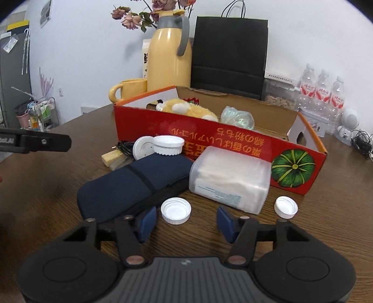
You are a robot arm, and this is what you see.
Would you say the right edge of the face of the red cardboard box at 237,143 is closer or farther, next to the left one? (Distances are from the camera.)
closer
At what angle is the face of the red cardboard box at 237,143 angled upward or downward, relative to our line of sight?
down by 26 degrees
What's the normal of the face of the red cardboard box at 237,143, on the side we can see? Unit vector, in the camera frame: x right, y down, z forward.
[-0.41, 0.48, -0.77]
